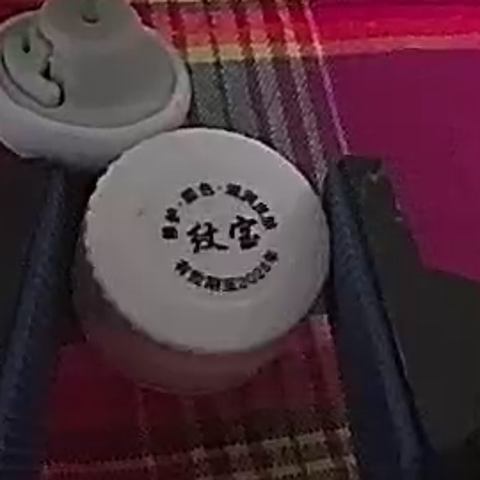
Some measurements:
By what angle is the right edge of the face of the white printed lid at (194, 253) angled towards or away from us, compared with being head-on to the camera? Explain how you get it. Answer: Normal (right, down, forward): x=0.13, y=-0.37, z=-0.92
Result: 6° away
